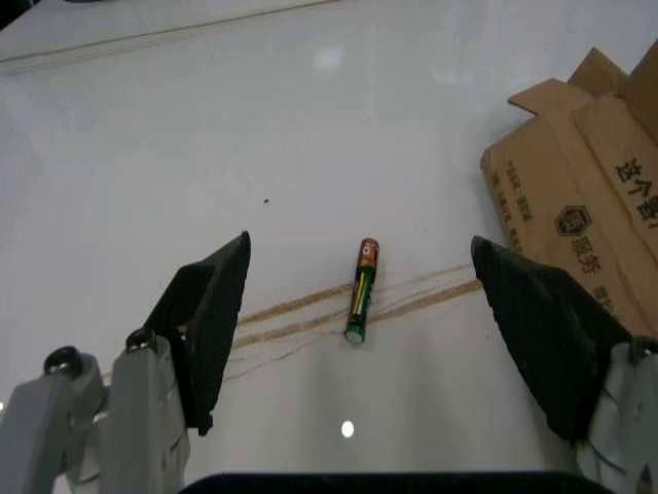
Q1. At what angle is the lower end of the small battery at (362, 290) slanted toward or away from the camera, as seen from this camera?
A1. 32° toward the camera

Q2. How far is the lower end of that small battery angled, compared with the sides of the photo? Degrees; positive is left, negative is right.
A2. 10

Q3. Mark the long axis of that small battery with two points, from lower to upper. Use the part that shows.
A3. (353, 343) and (372, 238)

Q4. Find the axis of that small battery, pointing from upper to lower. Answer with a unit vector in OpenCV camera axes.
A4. [-0.26, 0.78, -0.57]

